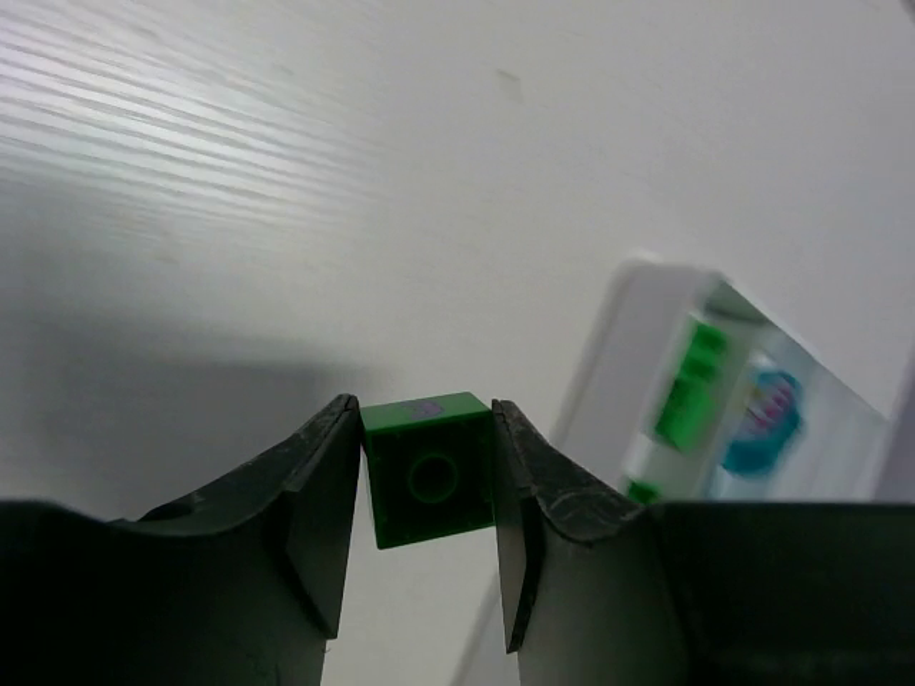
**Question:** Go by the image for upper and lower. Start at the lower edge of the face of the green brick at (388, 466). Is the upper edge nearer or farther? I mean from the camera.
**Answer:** Nearer.

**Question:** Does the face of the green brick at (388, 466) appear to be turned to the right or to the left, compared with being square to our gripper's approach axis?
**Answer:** Right.

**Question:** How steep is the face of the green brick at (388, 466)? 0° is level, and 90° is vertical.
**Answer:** 18°.

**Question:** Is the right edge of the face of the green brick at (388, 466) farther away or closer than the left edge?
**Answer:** Farther away.

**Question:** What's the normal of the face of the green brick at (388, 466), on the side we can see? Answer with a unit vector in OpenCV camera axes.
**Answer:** [0.28, 0.17, -0.94]

